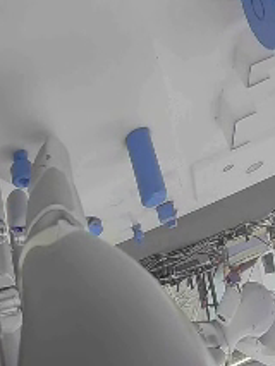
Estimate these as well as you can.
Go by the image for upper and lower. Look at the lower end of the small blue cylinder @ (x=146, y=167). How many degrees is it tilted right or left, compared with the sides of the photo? 16 deg right.
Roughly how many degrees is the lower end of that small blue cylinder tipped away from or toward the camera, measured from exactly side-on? 30 deg toward.
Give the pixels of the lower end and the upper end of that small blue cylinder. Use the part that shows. (x=157, y=205) and (x=135, y=130)
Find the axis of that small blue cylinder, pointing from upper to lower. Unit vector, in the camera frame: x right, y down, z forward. (0.27, 0.84, -0.46)
